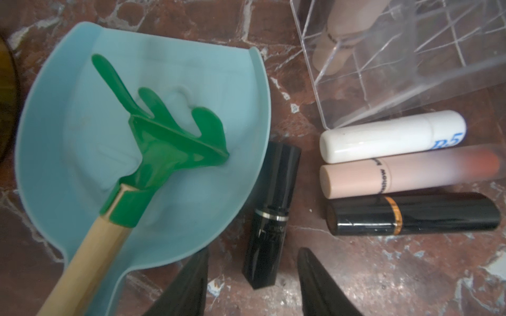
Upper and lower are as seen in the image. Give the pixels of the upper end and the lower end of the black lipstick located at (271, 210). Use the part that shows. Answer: (284, 144) and (256, 289)
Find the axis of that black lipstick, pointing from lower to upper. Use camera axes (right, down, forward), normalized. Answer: (0.22, -0.97, 0.10)
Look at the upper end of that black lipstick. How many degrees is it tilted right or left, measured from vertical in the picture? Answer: Right by 11°
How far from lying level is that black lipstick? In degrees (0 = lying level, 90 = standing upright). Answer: 4°
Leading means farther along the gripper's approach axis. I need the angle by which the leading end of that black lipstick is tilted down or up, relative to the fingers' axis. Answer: Up by 57°
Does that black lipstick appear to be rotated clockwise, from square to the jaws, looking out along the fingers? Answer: Yes
